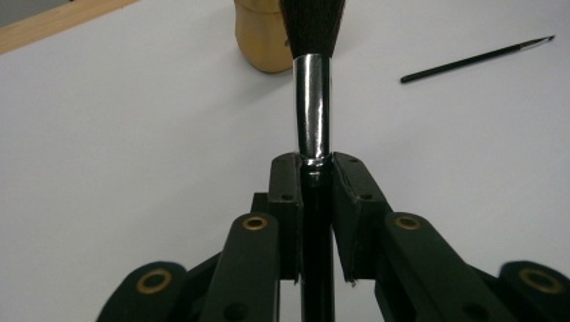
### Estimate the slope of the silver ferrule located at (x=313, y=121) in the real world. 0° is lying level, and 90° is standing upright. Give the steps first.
Ends: upper (x=310, y=54); lower (x=315, y=184)
Axis, lower to upper (right, down, forward): x=-0.04, y=-1.00, z=-0.05
Up: x=-0.08, y=-0.48, z=-0.87
Result: 32°

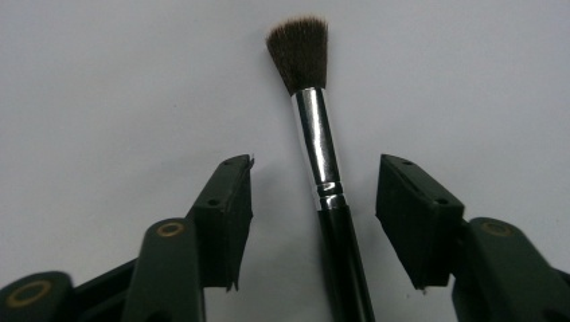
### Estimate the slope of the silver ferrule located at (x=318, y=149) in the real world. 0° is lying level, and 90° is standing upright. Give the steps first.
Ends: upper (x=306, y=88); lower (x=330, y=208)
Axis, lower to upper (right, down, forward): x=-0.17, y=-0.97, z=0.18
Up: x=-0.05, y=-0.17, z=-0.98
Result: 1°

